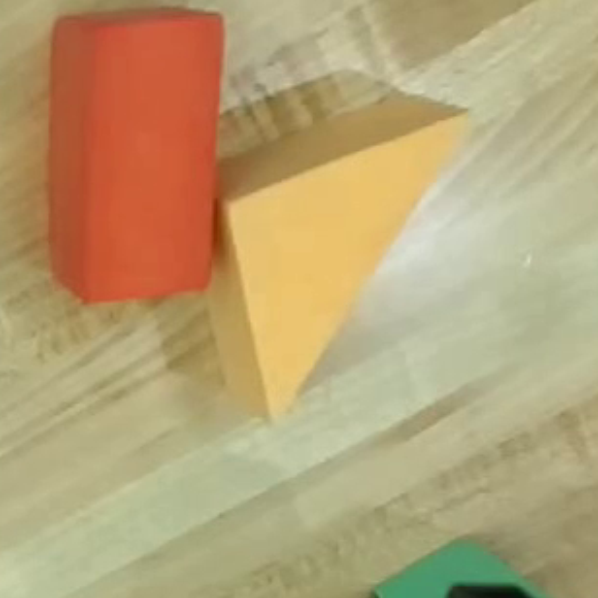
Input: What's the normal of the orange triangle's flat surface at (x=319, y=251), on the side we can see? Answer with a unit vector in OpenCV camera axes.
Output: x=0.46, y=0.26, z=-0.85
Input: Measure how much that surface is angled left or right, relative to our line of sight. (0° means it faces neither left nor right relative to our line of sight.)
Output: Right by 29 degrees.
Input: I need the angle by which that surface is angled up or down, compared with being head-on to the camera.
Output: Down by 15 degrees.
